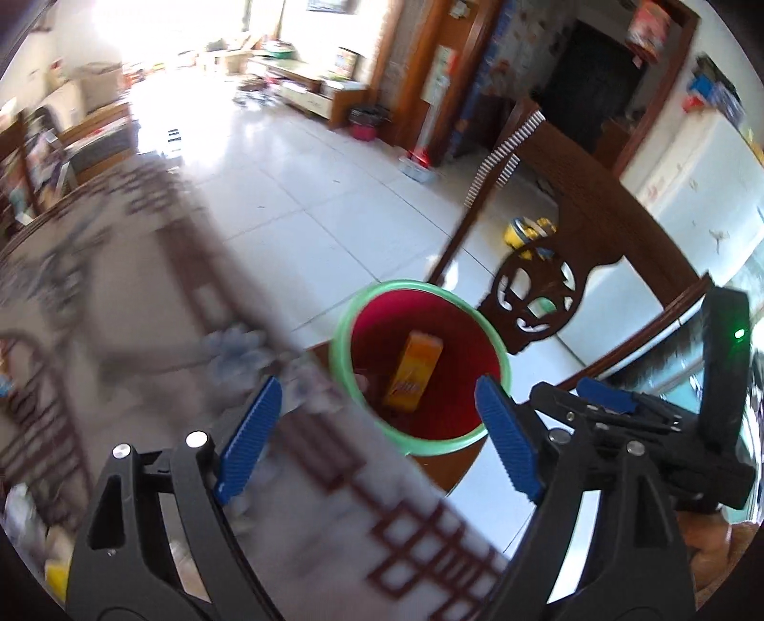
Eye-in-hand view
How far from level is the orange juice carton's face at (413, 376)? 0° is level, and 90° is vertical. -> 43°
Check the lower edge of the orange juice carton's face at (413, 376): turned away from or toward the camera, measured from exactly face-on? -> away from the camera
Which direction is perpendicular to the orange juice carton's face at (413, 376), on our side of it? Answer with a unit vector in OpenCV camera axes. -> [-0.12, 0.07, -0.99]
